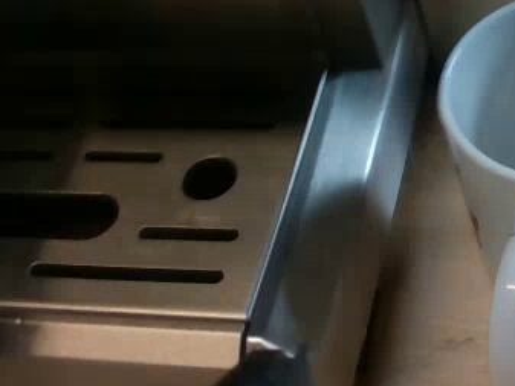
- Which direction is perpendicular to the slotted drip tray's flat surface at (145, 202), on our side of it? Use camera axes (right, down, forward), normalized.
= x=-0.31, y=-0.61, z=-0.73
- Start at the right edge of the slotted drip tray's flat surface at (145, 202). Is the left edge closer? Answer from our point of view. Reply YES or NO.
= NO
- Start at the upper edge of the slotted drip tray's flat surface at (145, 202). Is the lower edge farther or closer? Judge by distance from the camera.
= Closer
